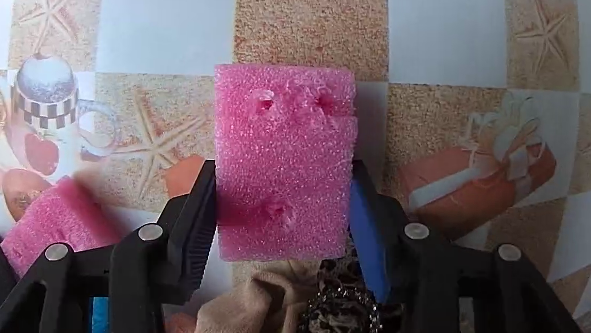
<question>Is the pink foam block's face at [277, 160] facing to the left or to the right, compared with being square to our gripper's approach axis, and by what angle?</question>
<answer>0°.</answer>
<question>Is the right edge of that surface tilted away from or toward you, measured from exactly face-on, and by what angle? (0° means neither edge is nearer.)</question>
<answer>0°.</answer>
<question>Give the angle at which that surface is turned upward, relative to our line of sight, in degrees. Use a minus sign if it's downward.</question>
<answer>-15</answer>
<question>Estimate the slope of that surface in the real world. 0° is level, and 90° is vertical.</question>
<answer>2°.</answer>
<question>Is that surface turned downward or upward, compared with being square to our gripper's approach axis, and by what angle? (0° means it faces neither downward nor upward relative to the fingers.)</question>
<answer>Up by 13°.</answer>
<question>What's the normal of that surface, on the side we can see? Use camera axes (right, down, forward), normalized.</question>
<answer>x=0.05, y=0.27, z=-0.96</answer>
